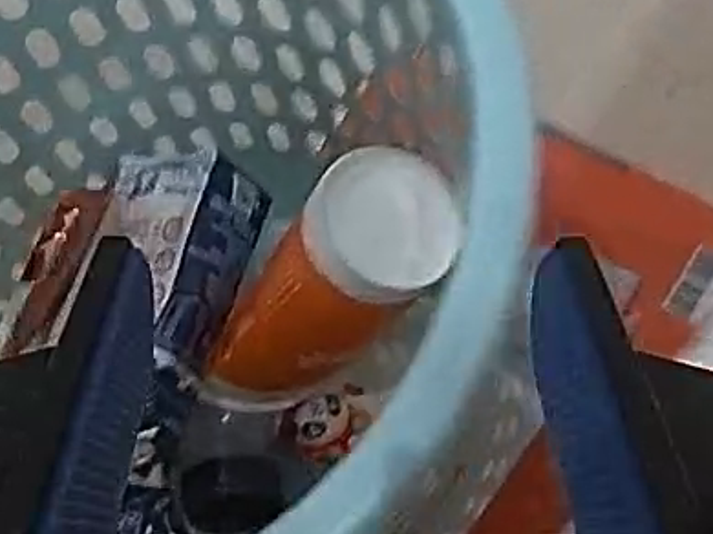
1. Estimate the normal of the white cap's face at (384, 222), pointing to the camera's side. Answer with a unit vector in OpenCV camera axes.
[0.03, -0.27, -0.96]
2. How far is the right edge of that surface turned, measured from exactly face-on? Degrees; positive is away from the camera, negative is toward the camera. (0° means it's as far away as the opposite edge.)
3
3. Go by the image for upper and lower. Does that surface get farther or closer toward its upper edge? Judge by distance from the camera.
Farther
